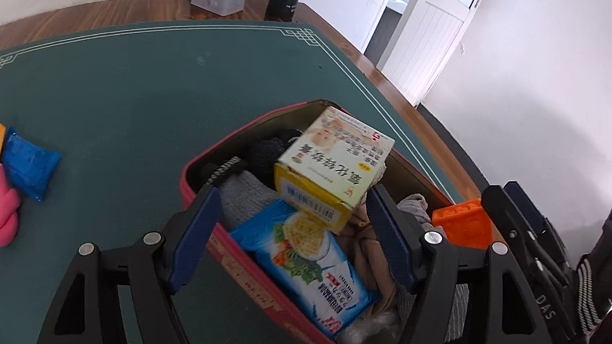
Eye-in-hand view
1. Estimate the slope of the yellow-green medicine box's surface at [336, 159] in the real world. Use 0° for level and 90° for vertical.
12 degrees
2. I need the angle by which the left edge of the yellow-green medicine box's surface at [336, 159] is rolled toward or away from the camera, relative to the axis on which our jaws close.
4 degrees toward the camera
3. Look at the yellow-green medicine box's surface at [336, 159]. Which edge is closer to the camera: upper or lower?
the lower edge
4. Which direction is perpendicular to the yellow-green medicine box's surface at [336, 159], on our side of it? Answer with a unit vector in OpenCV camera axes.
[0.13, -0.52, -0.84]
